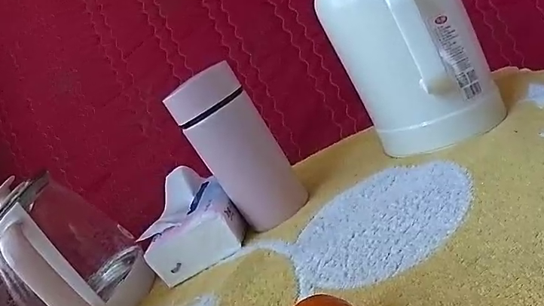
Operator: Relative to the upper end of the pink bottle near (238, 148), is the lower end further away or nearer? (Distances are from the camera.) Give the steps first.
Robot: Ends: lower (286, 219); upper (191, 77)
Axis, upper to lower (right, down, forward): [0.52, 0.82, 0.26]
Result: further away
